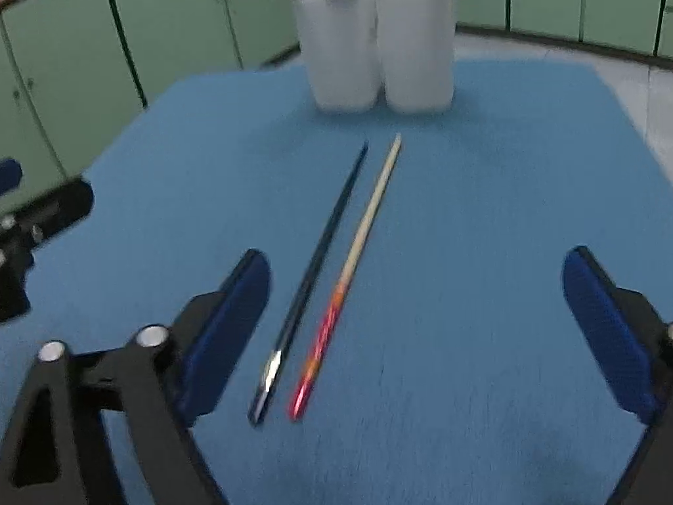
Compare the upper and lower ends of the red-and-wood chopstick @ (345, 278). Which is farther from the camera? upper
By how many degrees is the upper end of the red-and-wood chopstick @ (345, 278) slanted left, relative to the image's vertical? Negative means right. -21
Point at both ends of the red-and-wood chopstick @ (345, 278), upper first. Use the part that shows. (400, 135) and (292, 420)
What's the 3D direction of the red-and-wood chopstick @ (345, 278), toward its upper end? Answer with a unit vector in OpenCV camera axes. x=0.32, y=-0.75, z=0.58
